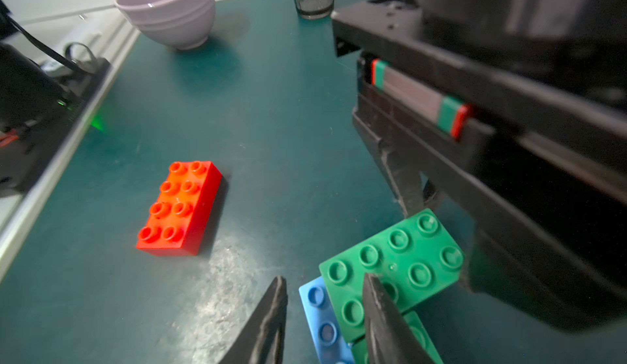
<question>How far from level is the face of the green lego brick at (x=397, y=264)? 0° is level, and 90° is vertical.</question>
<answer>4°</answer>
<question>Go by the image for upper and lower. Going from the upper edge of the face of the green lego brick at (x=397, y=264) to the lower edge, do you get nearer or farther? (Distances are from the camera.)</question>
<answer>nearer</answer>
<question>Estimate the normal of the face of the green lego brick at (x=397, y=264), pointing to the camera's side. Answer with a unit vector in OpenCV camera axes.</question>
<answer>x=-0.12, y=-0.46, z=-0.88</answer>
